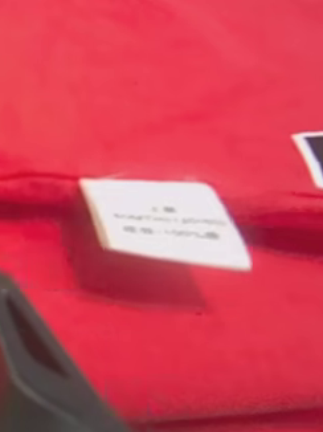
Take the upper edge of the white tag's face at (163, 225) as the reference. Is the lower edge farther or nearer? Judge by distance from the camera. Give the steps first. Normal (right, down, forward): [0.24, -0.80, -0.54]
Result: Nearer
